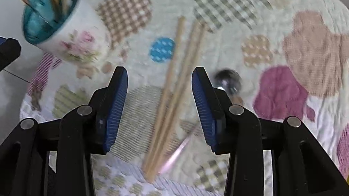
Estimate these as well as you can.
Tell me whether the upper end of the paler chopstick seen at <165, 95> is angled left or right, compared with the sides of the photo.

Right

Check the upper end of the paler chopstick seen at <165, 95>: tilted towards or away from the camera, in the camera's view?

Away

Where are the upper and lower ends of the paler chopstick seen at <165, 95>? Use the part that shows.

<182, 16> and <145, 173>

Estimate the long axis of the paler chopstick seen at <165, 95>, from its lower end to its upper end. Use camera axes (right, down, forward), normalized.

(0.20, -0.96, 0.17)

